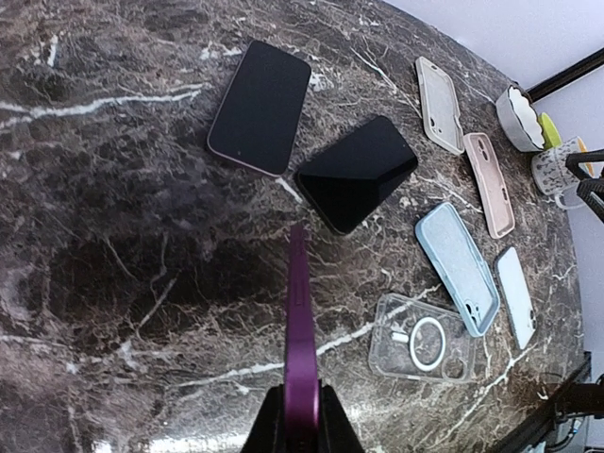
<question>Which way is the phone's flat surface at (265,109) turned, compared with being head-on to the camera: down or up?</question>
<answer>Up</answer>
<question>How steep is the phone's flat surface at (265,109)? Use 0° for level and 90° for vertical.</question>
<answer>2°</answer>
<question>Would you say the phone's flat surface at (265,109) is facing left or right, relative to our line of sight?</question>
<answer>Right</answer>
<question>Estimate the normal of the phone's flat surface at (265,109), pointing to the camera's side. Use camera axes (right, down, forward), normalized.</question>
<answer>[0.45, -0.26, -0.85]</answer>
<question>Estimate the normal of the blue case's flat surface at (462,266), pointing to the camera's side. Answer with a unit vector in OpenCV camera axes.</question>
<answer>[0.42, -0.30, -0.85]</answer>
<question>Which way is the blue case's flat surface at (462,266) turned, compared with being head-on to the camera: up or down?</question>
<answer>Up</answer>
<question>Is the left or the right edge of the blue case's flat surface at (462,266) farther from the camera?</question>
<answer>Right</answer>
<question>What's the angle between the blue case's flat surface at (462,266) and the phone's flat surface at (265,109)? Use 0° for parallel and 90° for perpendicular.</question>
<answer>3°</answer>
